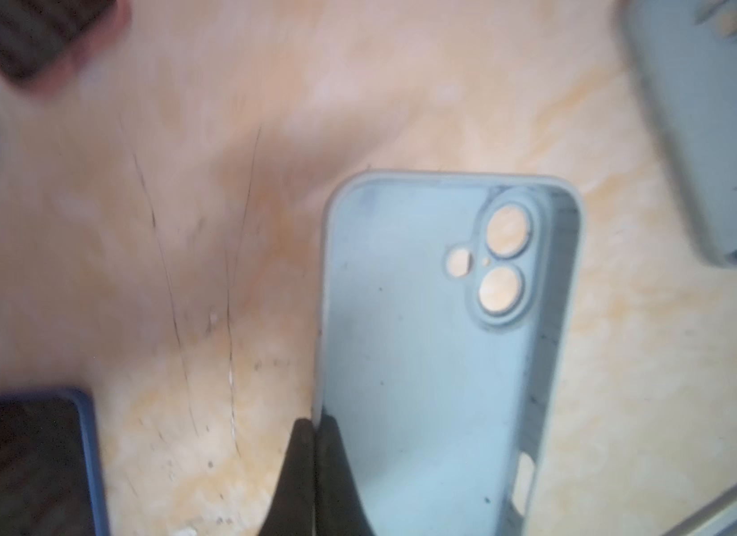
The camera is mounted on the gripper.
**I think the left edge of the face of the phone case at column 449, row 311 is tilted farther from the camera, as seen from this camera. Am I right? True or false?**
false

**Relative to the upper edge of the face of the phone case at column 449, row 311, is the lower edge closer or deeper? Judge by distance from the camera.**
deeper

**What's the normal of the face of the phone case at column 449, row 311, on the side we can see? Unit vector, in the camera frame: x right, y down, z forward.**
(0.30, 0.15, -0.94)

